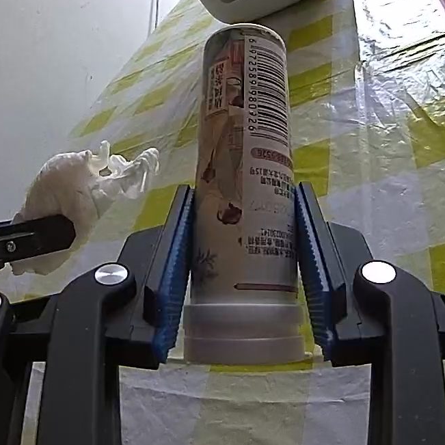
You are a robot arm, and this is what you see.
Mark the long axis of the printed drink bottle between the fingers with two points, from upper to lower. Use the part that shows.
248,24 and 241,366
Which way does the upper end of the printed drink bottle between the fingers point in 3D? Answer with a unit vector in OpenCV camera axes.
x=0.04, y=-0.96, z=0.26
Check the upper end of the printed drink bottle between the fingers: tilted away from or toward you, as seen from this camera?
away from me
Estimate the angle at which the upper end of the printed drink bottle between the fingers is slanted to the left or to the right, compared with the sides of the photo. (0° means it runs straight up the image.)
to the right by 1 degree
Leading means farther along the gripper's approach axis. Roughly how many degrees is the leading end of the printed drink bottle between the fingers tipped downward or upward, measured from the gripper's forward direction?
upward by 42 degrees
